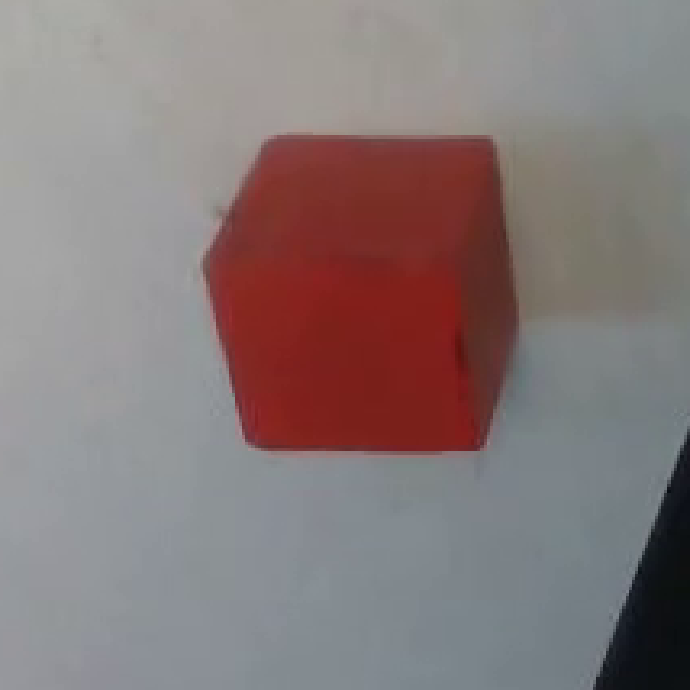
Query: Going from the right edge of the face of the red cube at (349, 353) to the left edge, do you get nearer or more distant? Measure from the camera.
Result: more distant
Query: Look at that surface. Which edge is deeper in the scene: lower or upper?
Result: lower
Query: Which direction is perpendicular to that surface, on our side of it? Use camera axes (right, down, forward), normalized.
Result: x=-0.21, y=0.58, z=-0.79
